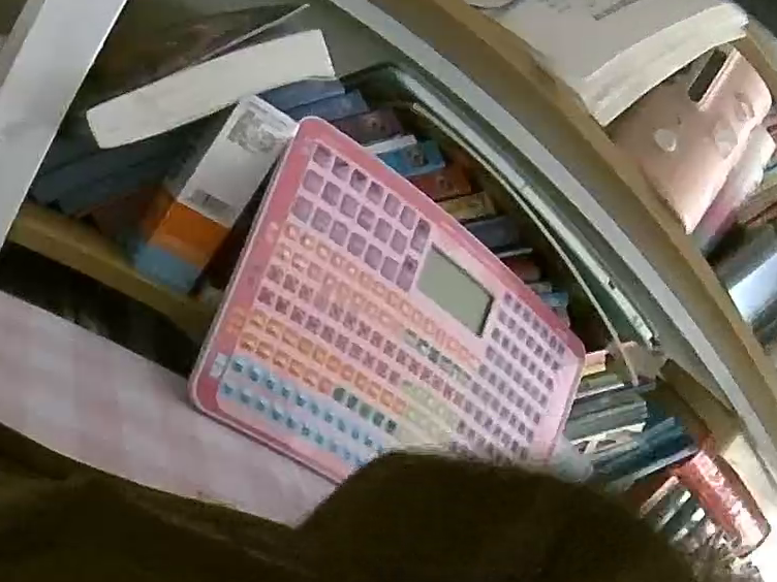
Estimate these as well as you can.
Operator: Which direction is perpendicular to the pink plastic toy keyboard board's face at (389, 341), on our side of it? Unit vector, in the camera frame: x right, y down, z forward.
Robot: x=0.62, y=-0.02, z=-0.78
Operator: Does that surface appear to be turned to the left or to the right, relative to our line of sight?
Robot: to the right
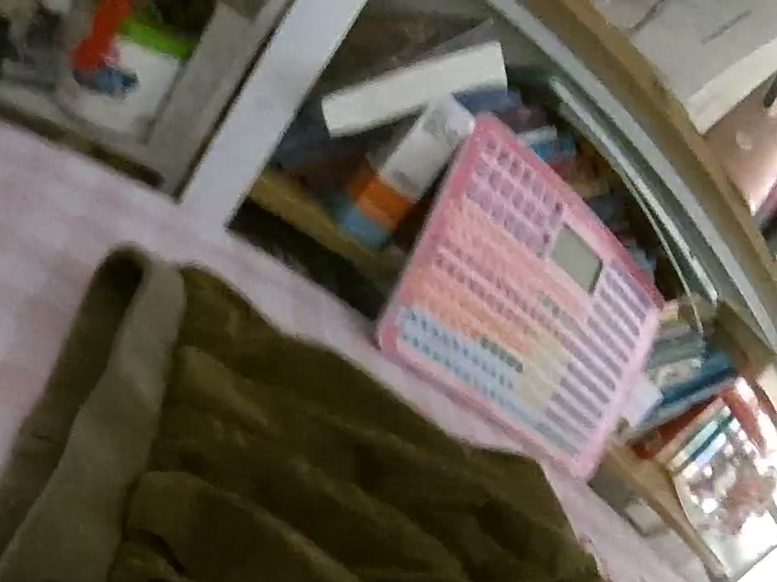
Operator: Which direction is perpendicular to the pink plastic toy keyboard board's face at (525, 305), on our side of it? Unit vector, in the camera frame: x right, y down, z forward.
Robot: x=0.49, y=0.13, z=-0.86
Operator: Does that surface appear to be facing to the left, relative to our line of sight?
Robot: no
